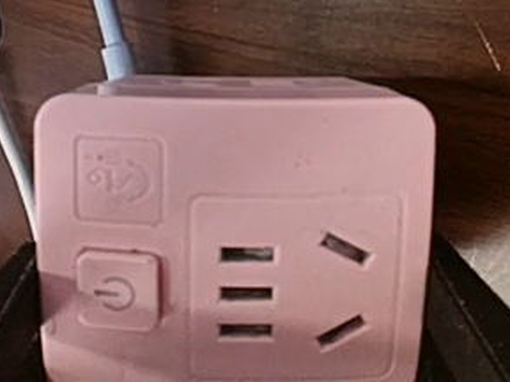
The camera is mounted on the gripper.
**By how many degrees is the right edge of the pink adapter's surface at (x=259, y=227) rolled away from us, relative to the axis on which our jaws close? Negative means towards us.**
-2

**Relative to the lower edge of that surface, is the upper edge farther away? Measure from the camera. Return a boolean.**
False

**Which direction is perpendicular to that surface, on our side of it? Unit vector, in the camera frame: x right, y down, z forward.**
(0.01, 0.22, -0.98)

